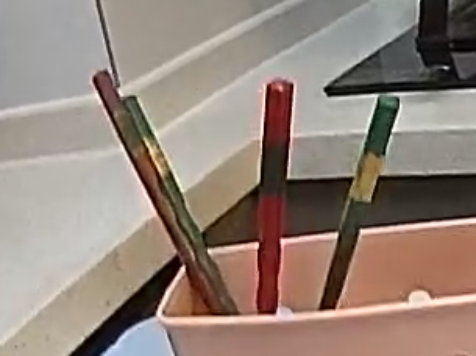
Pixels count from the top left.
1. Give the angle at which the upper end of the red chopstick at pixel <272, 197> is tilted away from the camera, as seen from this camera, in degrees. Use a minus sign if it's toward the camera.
-32
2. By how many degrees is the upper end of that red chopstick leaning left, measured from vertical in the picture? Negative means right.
-3
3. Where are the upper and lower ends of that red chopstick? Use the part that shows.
<281, 78> and <267, 316>
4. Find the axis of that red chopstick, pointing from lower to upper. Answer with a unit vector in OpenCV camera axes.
x=0.02, y=-0.86, z=-0.51
